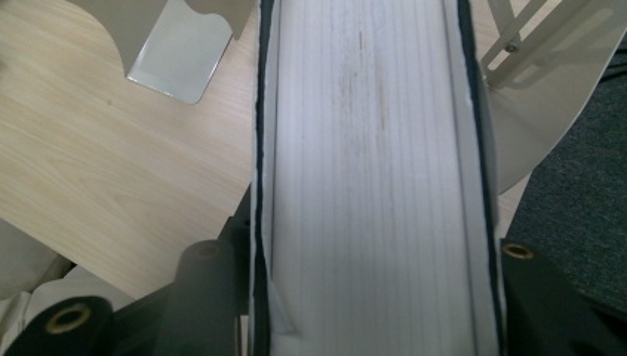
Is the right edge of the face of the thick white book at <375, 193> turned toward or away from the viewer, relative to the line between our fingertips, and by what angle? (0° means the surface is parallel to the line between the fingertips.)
5° toward the viewer

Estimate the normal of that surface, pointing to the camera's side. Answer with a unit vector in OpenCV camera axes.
(-0.07, -0.14, -0.99)

